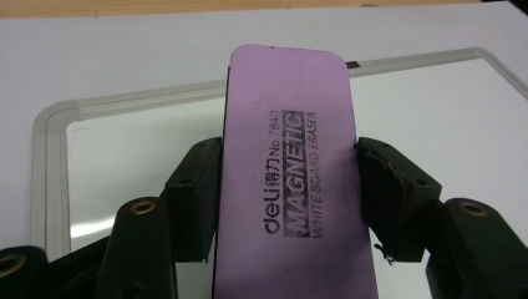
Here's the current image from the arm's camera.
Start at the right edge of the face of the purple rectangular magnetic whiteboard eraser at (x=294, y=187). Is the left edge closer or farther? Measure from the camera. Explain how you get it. Normal (right, down, forward): (0.12, -0.41, -0.90)
Result: Closer.
